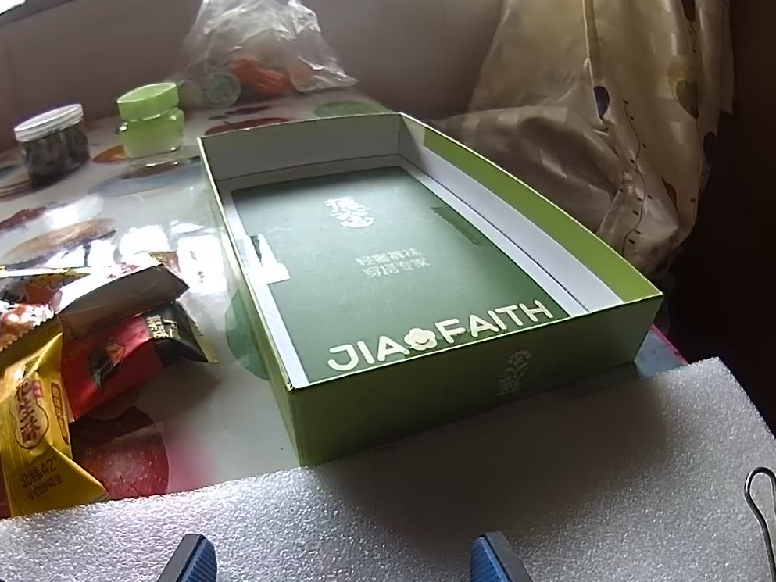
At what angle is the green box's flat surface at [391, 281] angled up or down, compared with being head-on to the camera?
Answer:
up by 55 degrees
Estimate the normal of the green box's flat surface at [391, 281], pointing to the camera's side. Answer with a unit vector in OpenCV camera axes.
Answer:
(0.04, -0.81, -0.58)
